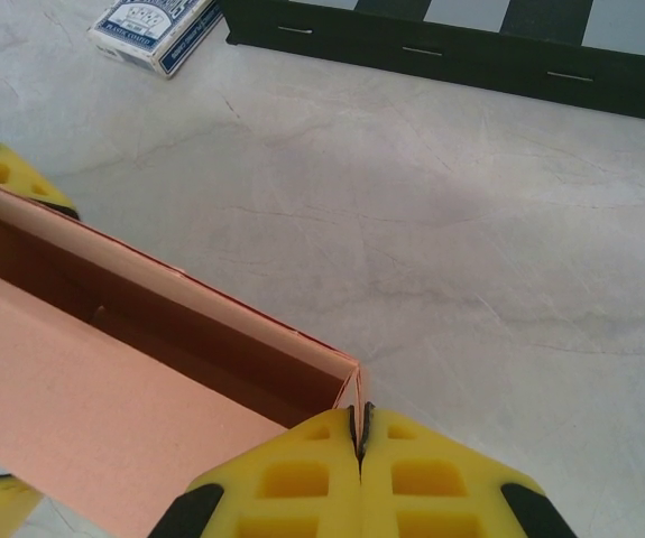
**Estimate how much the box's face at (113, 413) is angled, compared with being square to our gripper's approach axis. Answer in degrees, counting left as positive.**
7

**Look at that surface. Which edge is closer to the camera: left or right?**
Right

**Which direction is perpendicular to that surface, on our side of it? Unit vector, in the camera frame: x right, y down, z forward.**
x=-0.17, y=-0.23, z=-0.96

